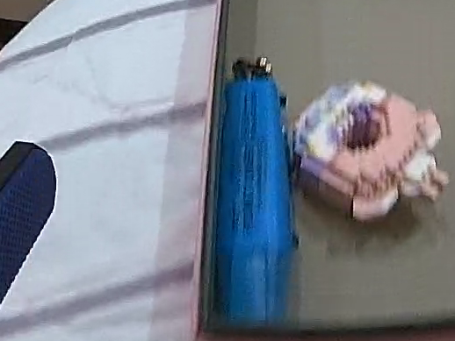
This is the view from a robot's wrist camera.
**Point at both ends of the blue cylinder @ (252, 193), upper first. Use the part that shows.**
(252, 58) and (252, 326)

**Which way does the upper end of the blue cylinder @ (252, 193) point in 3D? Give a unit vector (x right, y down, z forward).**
x=0.03, y=-0.88, z=0.47

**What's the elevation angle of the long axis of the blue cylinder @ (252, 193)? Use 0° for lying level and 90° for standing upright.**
2 degrees

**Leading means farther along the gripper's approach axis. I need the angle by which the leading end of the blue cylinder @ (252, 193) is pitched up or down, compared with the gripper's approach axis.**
28 degrees up

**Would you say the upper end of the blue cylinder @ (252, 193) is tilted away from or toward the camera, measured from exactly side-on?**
Away

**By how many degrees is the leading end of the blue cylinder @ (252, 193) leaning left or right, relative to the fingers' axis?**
1 degree left

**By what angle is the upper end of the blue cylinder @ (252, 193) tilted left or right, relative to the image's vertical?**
0 degrees

